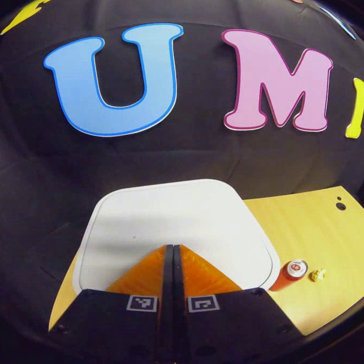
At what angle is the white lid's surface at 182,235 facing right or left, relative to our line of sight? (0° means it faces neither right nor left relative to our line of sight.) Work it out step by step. Normal (right, down, forward): x=-0.07, y=-0.85, z=-0.53
Result: Left by 5°
